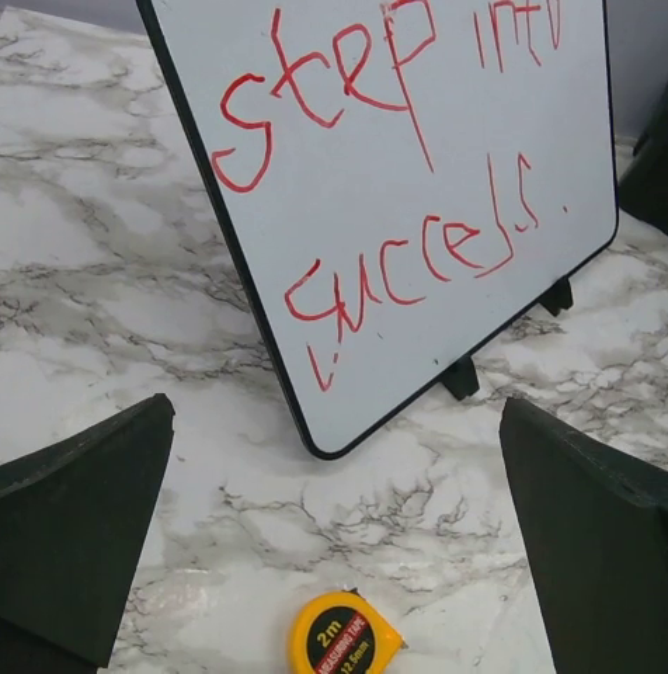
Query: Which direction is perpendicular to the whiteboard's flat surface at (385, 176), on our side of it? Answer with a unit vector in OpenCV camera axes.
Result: x=0.61, y=0.17, z=-0.77
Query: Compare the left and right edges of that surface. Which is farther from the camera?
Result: right
